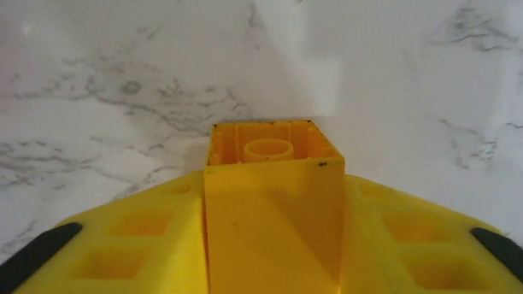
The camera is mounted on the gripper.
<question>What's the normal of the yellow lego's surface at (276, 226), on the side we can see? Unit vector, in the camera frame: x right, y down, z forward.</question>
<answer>[0.10, 0.31, -0.94]</answer>
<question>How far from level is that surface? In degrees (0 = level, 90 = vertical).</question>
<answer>3°.</answer>
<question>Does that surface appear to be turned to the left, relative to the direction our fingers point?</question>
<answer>No.</answer>
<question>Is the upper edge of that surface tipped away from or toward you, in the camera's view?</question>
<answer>Toward.</answer>
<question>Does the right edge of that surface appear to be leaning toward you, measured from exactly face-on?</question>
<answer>No.</answer>
